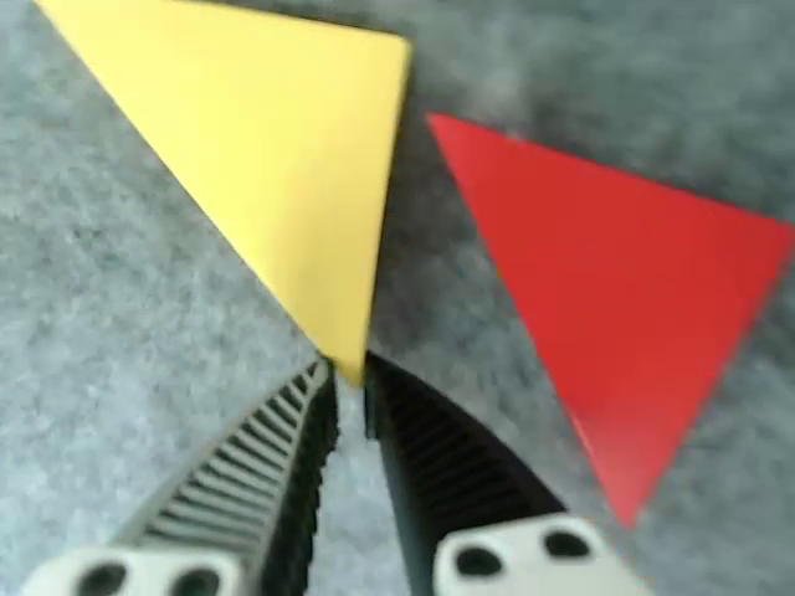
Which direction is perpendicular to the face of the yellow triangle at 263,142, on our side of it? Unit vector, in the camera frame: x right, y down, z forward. [-0.23, 0.24, -0.94]
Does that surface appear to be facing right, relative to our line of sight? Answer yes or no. No
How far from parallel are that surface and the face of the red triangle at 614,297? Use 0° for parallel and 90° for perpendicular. 3°
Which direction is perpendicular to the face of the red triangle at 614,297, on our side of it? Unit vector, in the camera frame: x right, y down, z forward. [-0.23, 0.28, -0.93]
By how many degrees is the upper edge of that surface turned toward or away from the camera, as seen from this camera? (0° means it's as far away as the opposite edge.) Toward the camera by 17°
